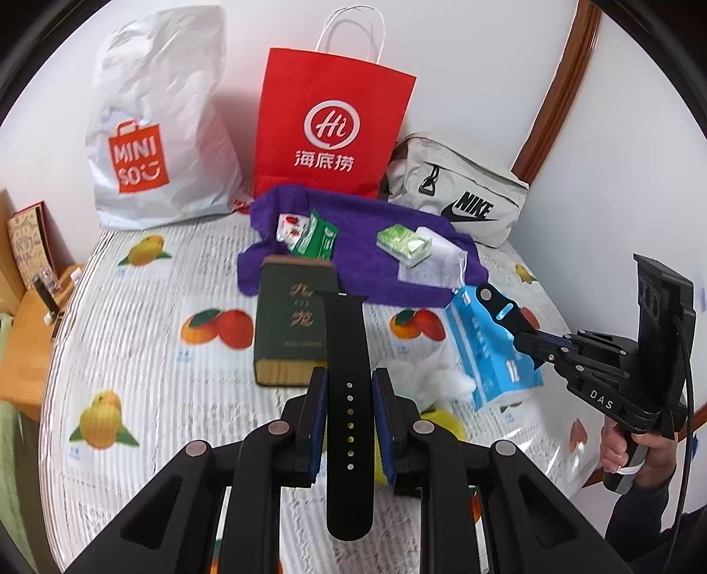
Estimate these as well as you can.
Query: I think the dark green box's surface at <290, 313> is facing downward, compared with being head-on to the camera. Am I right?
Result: no
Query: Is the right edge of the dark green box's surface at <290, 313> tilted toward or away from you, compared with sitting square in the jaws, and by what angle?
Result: away from me by 13°
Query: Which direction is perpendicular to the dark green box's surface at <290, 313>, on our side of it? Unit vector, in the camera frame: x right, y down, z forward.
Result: x=0.25, y=-0.66, z=-0.71
